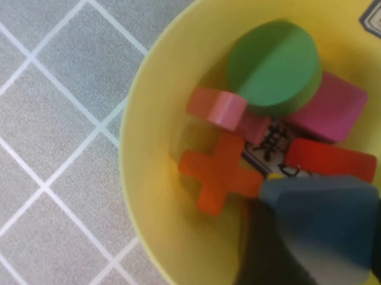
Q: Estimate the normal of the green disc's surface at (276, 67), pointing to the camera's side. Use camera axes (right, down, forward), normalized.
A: x=-0.19, y=-0.12, z=-0.97
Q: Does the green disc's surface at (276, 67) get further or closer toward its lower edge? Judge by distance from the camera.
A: Closer.
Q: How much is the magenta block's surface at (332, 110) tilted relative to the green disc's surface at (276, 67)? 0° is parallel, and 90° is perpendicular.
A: 7 degrees.
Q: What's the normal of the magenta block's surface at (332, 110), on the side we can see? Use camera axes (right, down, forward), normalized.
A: x=-0.08, y=-0.06, z=-0.99
